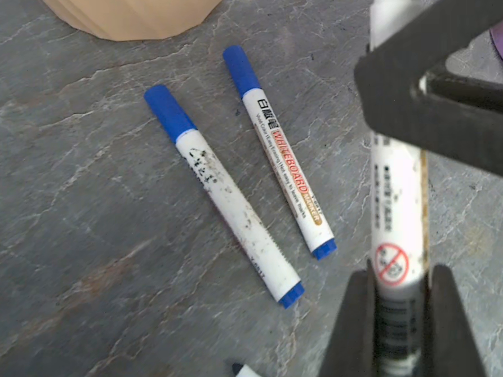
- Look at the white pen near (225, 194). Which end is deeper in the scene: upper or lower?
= upper
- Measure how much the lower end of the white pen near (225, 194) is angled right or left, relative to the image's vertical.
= right by 34°
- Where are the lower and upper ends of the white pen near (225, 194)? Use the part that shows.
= (296, 300) and (153, 86)
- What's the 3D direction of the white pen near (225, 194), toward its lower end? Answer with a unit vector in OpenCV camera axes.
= (0.58, 0.77, -0.27)
